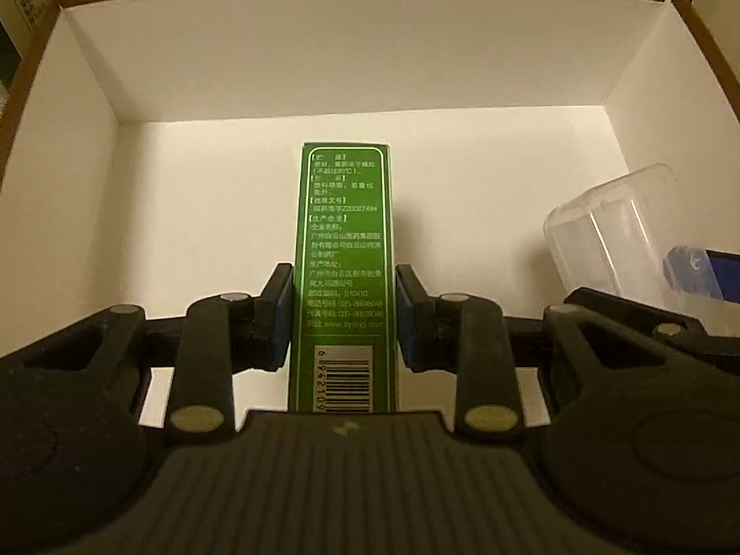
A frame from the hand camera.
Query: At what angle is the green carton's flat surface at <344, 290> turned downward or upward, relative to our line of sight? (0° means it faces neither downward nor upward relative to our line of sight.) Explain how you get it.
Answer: Normal (right, down, forward): [0.08, -0.31, -0.95]
Result: up by 17°
